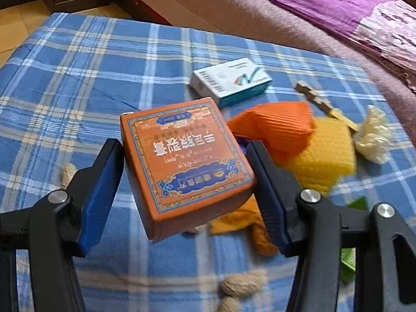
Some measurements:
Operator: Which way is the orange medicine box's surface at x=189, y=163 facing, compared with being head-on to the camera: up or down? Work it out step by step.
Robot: Normal (right, down, forward): (0.20, -0.39, -0.90)
Result: Up.
